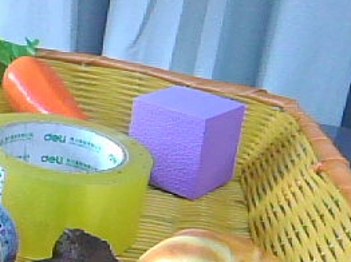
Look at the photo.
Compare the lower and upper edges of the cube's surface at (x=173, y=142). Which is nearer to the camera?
Upper.

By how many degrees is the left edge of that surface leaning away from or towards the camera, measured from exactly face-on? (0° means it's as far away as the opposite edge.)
Away by 31 degrees.

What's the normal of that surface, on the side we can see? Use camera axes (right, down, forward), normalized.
(-0.50, 0.19, -0.84)

